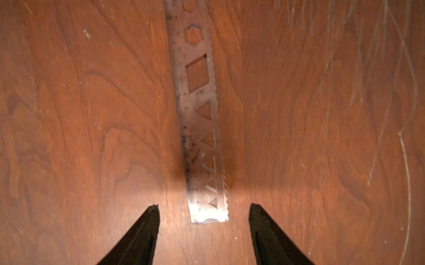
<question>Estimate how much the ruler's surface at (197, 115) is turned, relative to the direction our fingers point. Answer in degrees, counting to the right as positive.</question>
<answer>2</answer>
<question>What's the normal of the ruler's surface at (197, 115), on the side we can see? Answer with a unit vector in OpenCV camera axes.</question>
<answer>[0.06, 0.11, -0.99]</answer>
